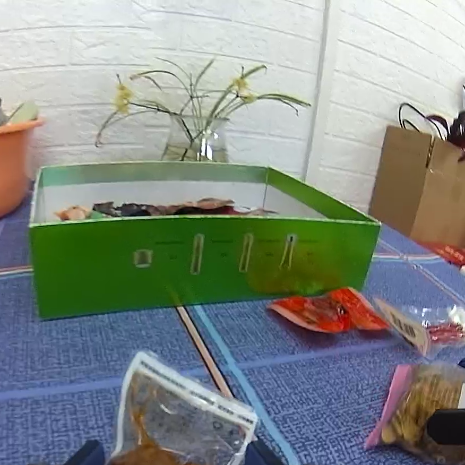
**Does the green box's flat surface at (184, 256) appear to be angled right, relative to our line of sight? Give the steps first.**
Normal (right, down, forward): x=0.39, y=0.37, z=-0.84
Result: yes

